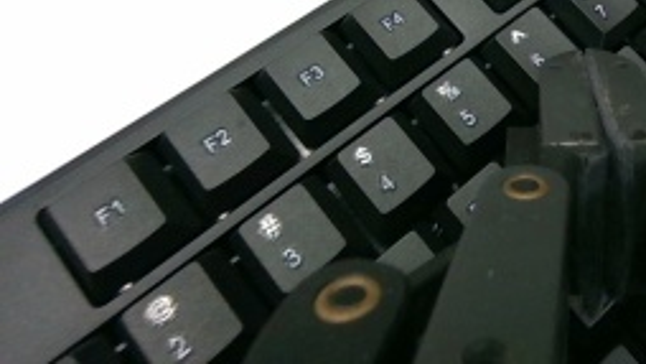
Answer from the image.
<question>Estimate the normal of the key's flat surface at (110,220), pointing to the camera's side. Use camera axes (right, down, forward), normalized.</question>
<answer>[-0.20, -0.24, -0.95]</answer>
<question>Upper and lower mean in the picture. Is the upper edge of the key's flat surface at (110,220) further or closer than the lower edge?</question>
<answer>Further</answer>
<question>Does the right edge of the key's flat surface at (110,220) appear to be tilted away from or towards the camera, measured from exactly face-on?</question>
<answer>Towards the camera</answer>
